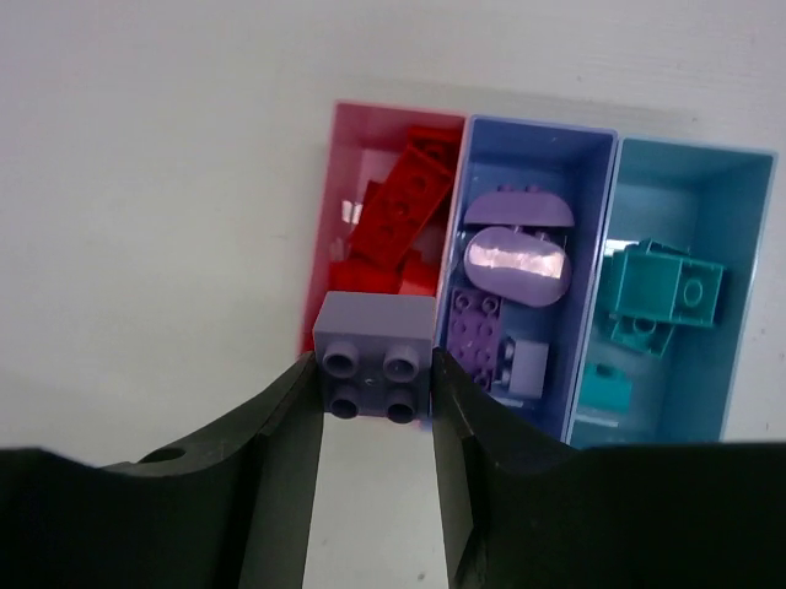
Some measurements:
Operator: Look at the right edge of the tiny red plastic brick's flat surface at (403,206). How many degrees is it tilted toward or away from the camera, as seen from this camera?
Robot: Toward the camera by 10°
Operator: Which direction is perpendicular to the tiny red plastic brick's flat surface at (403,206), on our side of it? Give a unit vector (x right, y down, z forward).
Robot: x=-0.19, y=0.16, z=-0.97
